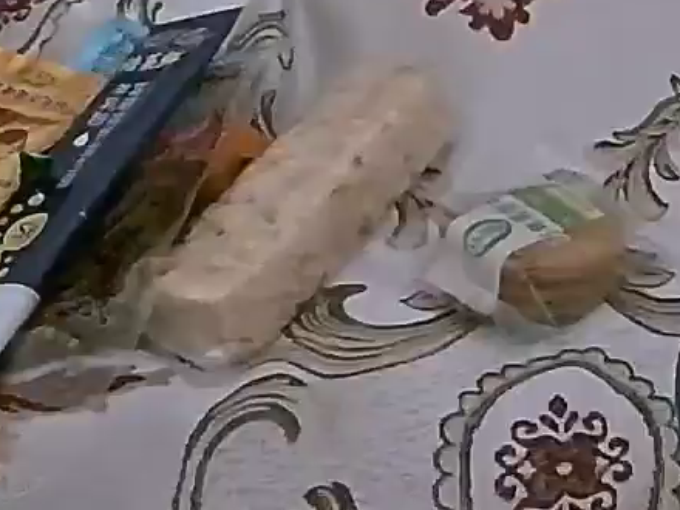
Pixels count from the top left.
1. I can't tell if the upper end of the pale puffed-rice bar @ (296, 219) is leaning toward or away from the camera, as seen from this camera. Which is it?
Away
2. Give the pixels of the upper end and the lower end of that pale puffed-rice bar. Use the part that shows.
(432, 75) and (159, 362)
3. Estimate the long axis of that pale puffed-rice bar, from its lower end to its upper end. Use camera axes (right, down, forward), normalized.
x=0.52, y=-0.60, z=0.61
